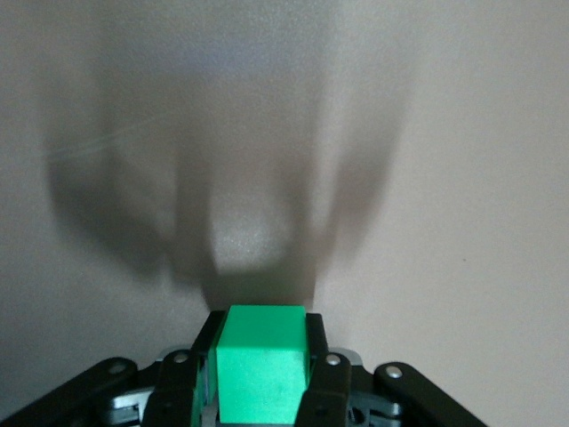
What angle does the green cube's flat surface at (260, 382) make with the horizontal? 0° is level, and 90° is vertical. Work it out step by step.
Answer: Normal (right, down, forward): x=0.00, y=0.12, z=-0.99
Up: x=0.08, y=0.37, z=-0.93
Result: 15 degrees
